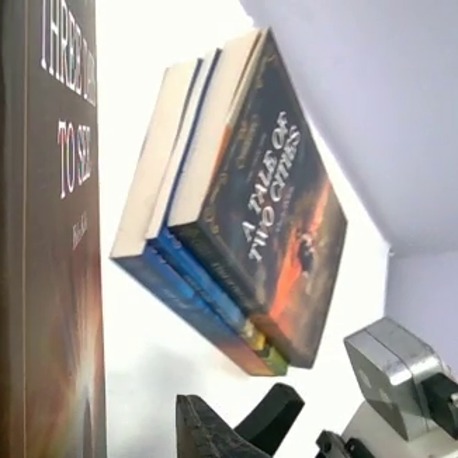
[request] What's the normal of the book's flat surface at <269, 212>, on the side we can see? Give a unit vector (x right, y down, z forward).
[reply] x=0.87, y=-0.01, z=-0.50
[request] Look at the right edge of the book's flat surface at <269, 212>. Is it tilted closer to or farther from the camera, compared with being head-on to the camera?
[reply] Farther from the camera
